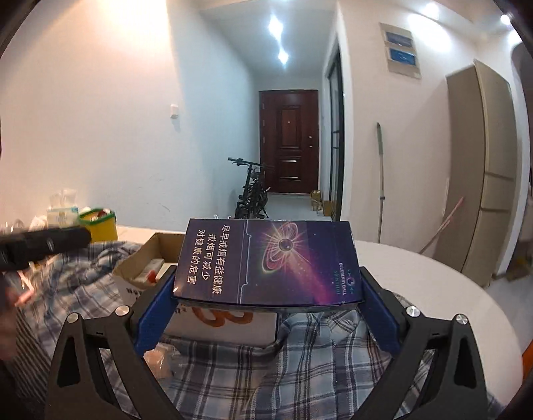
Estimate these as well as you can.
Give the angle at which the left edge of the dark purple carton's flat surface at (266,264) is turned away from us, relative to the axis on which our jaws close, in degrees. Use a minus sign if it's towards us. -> 1
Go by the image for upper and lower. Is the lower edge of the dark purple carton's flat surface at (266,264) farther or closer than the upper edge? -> Closer.
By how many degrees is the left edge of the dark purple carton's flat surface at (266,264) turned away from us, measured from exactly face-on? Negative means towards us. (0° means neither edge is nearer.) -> 1
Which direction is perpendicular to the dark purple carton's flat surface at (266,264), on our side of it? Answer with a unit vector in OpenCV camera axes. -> x=-0.01, y=-0.62, z=-0.79
